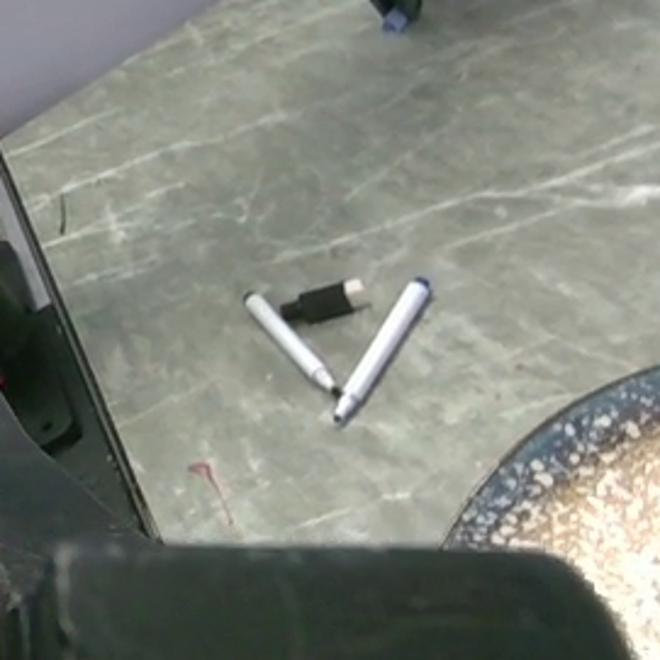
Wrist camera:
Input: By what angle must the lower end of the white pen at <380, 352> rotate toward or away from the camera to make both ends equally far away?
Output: turn it 28° away from the camera
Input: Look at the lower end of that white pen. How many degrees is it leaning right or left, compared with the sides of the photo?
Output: 32° left
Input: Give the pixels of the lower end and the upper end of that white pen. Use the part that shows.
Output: <336, 424> and <426, 279>
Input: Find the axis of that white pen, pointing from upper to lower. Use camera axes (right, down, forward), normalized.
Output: [-0.47, 0.75, -0.46]
